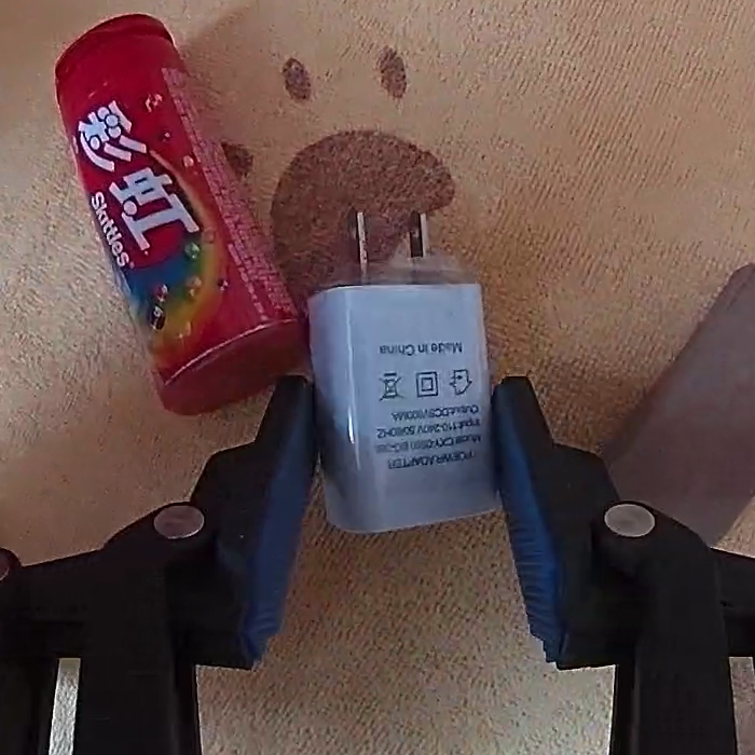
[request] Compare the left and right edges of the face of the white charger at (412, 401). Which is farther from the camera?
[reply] Right.
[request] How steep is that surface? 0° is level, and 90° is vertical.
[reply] 25°.
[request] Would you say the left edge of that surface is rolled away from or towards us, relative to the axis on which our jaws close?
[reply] Towards.
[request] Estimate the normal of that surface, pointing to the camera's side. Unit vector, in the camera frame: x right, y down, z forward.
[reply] [0.22, -0.02, -0.98]
